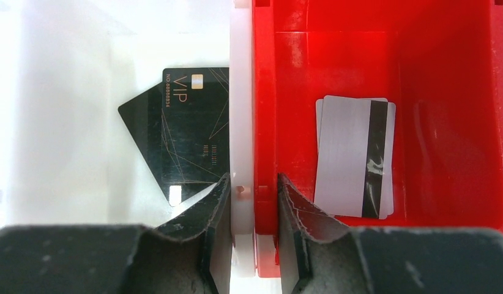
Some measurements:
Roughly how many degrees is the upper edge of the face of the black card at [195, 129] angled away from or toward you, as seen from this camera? 8° away.
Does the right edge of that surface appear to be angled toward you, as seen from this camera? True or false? True.
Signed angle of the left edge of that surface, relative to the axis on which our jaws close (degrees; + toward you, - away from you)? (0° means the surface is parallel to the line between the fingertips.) -5
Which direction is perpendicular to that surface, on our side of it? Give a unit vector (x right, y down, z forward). (-0.11, -0.06, -0.99)
